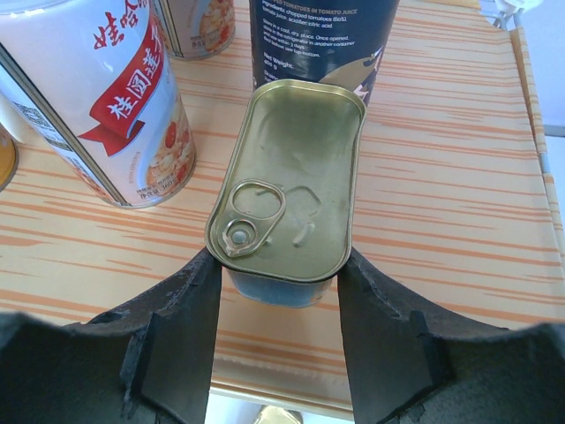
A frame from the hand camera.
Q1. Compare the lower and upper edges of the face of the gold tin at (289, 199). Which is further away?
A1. the upper edge

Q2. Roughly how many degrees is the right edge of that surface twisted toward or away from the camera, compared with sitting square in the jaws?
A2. 0 degrees

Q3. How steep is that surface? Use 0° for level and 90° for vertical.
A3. 2 degrees

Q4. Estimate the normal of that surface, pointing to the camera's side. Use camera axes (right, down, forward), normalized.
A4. (-0.01, -0.45, -0.89)

